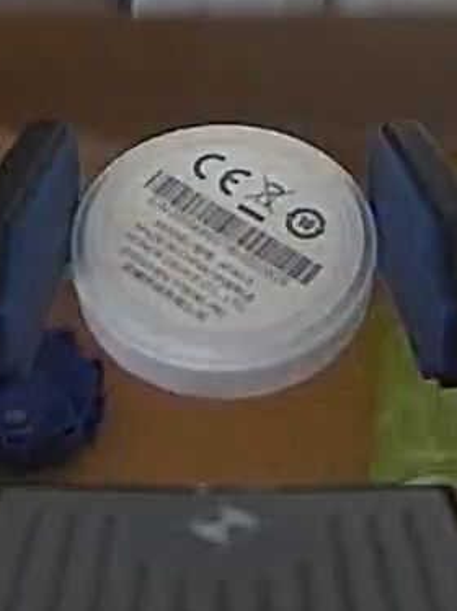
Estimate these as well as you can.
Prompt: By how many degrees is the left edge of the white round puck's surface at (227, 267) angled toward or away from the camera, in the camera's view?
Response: 3 degrees away.

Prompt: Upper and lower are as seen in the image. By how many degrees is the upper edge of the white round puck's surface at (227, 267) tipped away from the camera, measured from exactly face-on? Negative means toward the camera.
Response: 28

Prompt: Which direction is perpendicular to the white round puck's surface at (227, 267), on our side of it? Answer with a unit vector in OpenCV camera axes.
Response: (-0.04, -0.44, -0.90)

